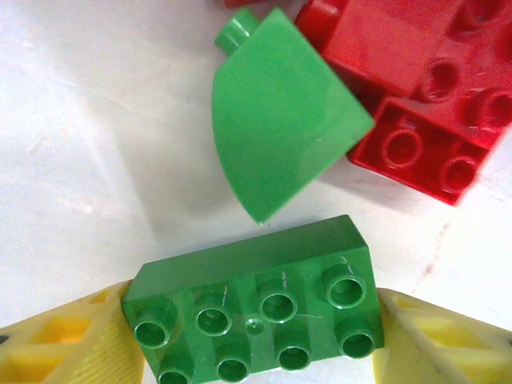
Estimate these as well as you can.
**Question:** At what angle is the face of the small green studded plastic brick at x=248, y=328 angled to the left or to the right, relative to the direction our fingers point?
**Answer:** 1 degree right.

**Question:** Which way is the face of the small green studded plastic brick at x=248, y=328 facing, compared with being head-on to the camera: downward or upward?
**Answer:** Down.

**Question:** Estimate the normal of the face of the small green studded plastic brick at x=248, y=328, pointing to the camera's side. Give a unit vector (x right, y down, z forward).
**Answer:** (0.01, 0.23, -0.97)

